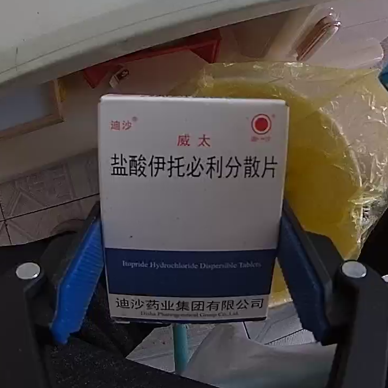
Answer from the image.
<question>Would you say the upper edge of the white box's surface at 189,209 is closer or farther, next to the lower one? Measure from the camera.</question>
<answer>closer</answer>
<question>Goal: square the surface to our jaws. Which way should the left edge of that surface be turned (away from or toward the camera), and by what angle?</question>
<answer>turn it away from the camera by 1°</answer>
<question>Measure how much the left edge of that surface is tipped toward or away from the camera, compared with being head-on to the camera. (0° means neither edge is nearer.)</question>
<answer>toward by 2°</answer>
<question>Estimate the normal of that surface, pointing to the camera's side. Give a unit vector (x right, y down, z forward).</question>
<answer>(0.04, 0.31, -0.95)</answer>
